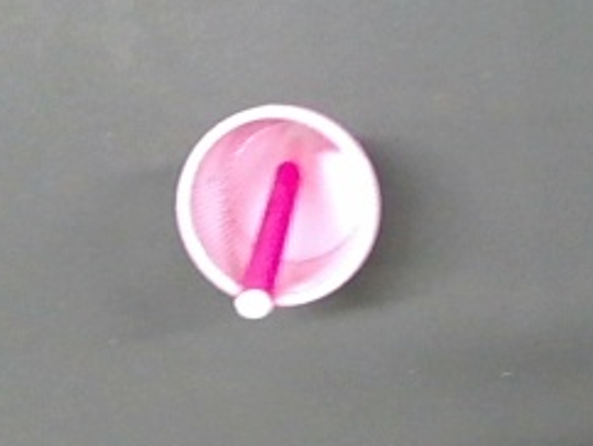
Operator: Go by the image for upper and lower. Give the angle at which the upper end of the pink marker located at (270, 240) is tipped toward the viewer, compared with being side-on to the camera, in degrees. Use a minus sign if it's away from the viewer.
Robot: -43
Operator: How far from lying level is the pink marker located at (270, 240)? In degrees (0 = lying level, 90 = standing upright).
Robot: 51 deg.
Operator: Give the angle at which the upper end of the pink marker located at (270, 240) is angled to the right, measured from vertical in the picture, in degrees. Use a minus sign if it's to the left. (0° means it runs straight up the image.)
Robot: 15
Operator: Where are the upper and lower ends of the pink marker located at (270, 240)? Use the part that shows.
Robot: (292, 161) and (249, 318)
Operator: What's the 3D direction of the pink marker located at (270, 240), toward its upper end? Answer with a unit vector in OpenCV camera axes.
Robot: (0.18, -0.69, 0.70)
